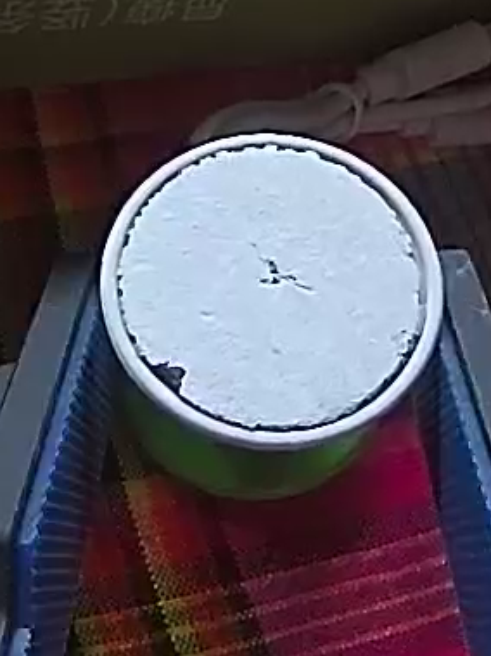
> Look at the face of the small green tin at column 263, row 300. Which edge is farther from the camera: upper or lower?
the upper edge
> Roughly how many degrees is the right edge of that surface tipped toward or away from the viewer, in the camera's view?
away from the viewer by 4 deg
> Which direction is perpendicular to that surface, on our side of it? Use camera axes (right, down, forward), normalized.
(0.06, -0.35, -0.93)
